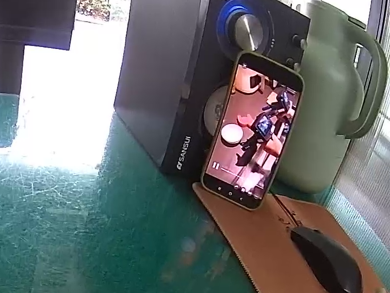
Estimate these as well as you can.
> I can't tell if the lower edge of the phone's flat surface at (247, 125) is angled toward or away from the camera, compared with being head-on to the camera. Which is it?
away from the camera
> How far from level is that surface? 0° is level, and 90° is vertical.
86 degrees
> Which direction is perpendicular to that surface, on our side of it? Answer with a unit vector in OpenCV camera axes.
(-0.05, 0.25, -0.97)
